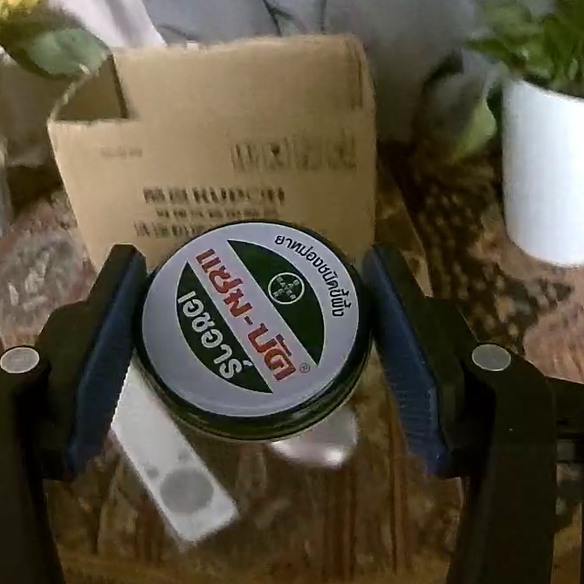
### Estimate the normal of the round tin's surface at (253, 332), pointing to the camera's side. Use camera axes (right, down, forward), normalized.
[-0.06, -0.40, -0.91]

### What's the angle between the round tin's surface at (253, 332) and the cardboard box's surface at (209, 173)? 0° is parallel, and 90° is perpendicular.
71 degrees

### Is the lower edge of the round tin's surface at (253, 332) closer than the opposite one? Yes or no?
Yes

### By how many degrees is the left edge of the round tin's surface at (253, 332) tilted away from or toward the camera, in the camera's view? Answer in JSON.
{"direction": "away", "degrees": 7}

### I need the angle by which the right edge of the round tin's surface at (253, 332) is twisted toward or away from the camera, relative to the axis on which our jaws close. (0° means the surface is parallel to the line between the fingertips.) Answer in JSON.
{"direction": "toward", "degrees": 7}

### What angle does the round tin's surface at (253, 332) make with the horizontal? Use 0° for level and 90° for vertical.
20 degrees

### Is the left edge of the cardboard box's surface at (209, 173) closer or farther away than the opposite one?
Farther away

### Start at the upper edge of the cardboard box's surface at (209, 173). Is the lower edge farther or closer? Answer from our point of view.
Farther

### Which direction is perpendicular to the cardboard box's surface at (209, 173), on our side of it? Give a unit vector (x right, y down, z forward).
[-0.07, 0.73, -0.68]

